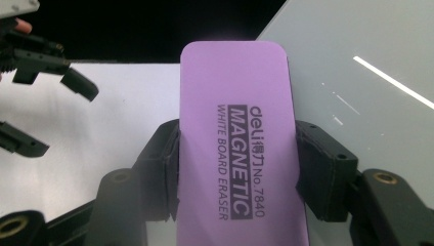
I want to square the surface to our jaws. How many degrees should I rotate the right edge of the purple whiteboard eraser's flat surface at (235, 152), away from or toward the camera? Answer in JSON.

{"turn": "away", "degrees": 1}

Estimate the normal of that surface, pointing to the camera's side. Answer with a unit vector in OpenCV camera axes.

x=0.00, y=-0.22, z=-0.97

